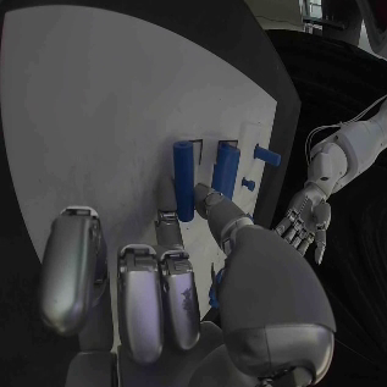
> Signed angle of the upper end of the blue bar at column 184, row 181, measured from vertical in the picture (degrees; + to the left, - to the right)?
2
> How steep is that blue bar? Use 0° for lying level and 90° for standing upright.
0°
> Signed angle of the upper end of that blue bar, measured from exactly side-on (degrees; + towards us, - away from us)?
27
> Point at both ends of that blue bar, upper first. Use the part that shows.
column 183, row 140 and column 186, row 221
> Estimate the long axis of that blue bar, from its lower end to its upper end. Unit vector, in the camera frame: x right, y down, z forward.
[-0.01, -0.87, -0.49]
